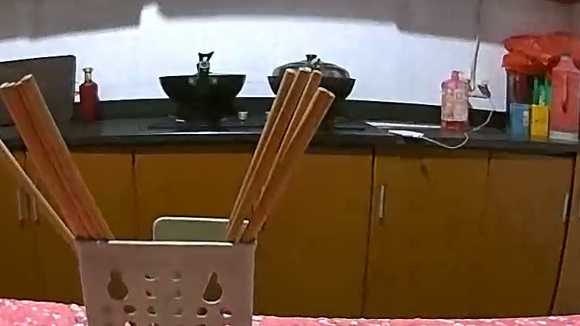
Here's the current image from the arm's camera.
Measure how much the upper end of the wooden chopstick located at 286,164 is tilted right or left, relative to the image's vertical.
27° right
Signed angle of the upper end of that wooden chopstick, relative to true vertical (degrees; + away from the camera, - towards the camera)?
-20
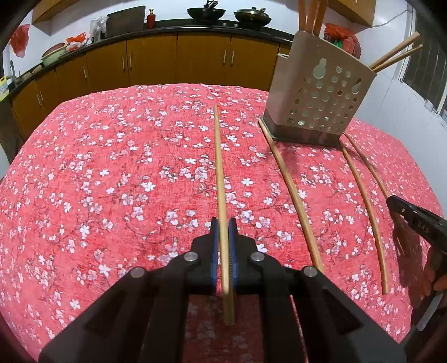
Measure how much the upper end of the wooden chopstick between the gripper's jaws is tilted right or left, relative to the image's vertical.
4° left
